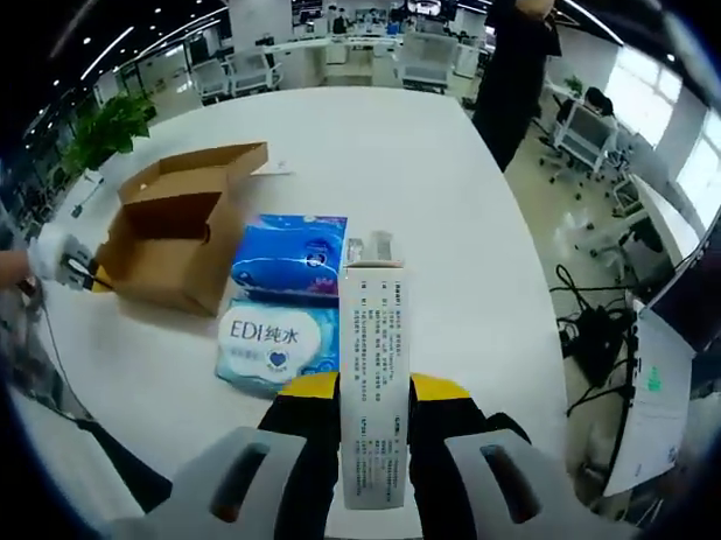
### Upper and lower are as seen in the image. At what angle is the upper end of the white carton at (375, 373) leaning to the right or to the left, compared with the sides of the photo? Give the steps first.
Ends: upper (373, 232); lower (375, 510)
Result: 0 degrees

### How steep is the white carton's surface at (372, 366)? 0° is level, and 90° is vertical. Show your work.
Normal (right, down, forward): [-0.02, -0.07, -1.00]
Up: [0.01, -0.52, -0.85]
Result: 27 degrees

